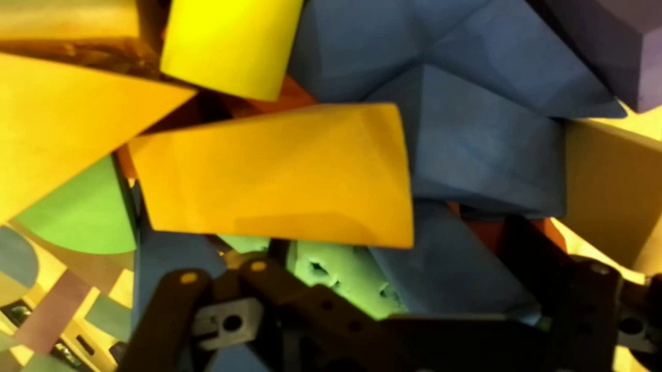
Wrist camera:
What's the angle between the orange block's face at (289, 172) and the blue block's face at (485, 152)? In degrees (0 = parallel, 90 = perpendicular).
40°.
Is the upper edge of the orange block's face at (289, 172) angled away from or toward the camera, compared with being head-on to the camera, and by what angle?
22° toward.
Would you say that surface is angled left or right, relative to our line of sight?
Left.
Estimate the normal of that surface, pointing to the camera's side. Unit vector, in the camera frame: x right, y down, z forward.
(-0.23, 0.39, -0.89)
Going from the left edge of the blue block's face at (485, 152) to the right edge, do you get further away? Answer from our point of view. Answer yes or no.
Yes.
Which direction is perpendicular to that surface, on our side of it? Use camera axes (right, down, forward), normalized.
(0.32, -0.02, -0.95)
